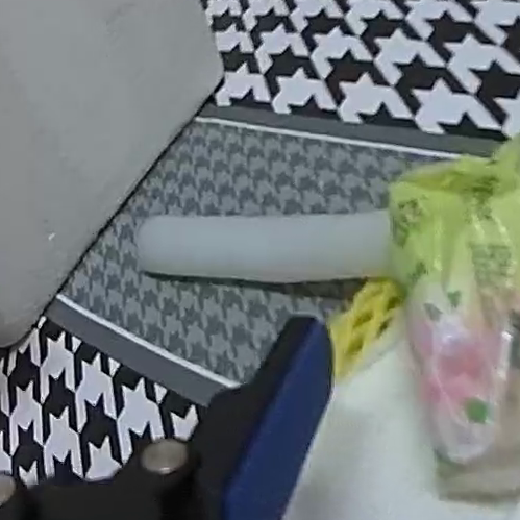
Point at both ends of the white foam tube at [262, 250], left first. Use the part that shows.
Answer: [136, 248] and [389, 249]
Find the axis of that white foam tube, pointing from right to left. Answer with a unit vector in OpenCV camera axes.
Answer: (-0.81, 0.00, 0.58)
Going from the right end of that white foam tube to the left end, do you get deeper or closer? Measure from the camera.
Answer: Deeper
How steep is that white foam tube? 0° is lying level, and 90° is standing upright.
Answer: 5°
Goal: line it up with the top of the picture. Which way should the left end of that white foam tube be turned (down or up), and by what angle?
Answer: 0°
